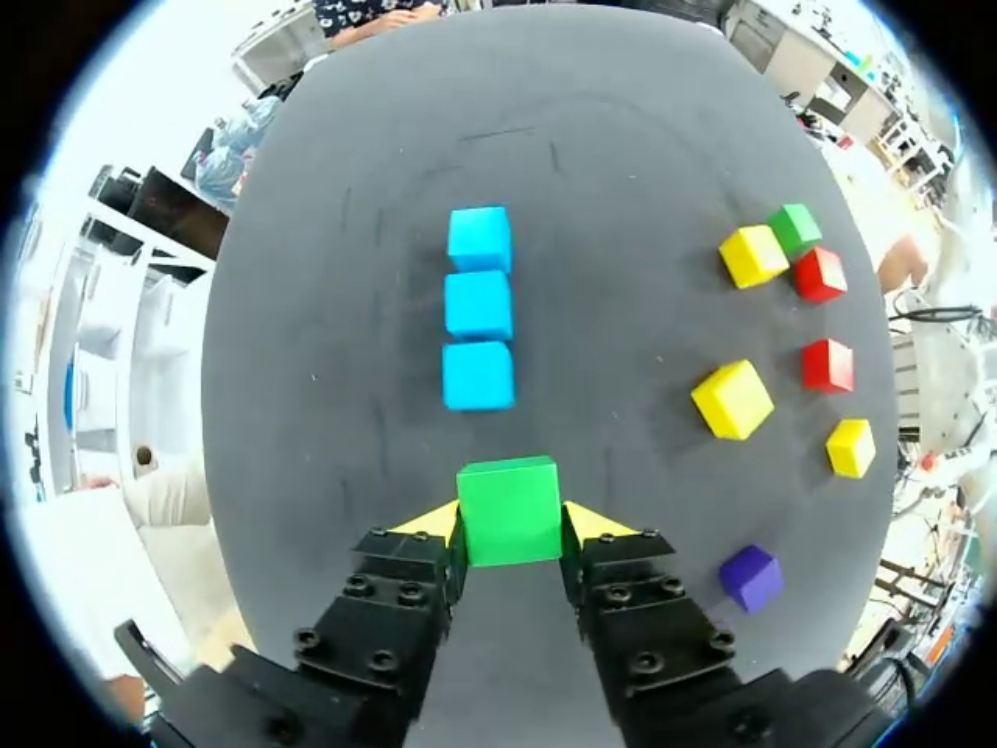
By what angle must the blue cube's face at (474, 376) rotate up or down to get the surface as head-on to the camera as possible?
turn it down by 7 degrees
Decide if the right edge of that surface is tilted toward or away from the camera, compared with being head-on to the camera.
toward
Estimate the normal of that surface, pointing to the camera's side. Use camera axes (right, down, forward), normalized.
[-0.11, -0.12, -0.99]
